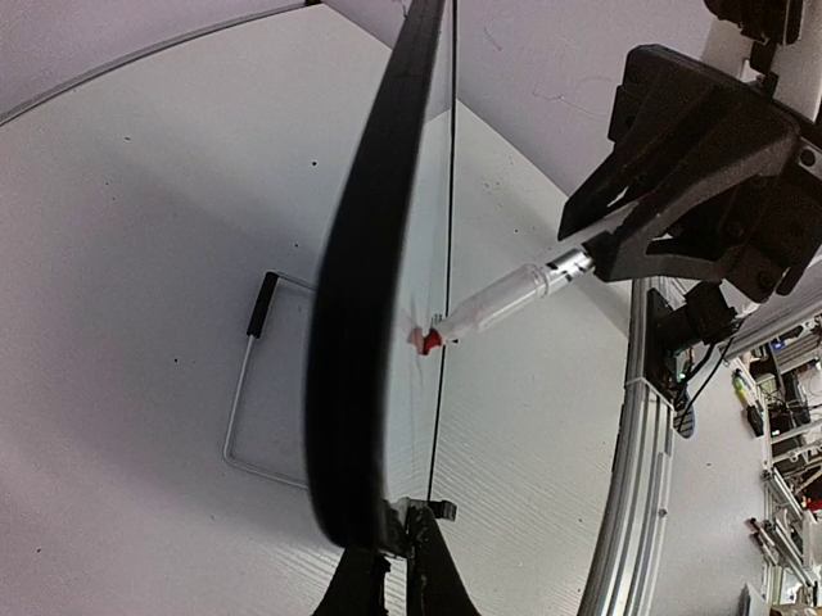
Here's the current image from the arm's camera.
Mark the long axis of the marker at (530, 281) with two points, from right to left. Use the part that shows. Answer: (639, 206) and (420, 353)
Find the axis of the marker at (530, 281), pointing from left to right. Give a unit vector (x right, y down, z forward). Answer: (0.83, -0.50, 0.25)
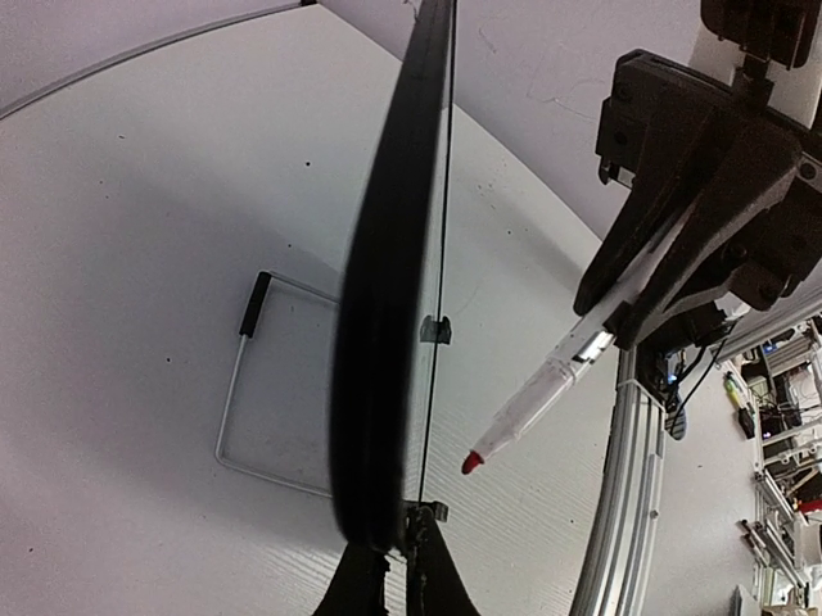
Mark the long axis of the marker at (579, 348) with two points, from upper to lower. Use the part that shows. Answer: (680, 210) and (465, 474)
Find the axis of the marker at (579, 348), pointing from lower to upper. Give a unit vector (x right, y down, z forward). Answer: (0.71, -0.66, 0.25)
